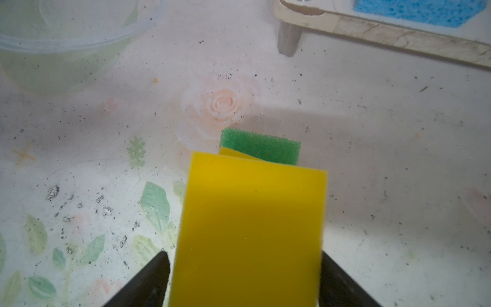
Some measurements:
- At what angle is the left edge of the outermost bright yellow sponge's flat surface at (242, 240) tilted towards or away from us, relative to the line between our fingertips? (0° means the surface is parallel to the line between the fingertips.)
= 2° away from us
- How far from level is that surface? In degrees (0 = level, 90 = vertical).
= 2°
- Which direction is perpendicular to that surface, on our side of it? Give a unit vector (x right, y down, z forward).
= [0.00, -0.16, -0.99]
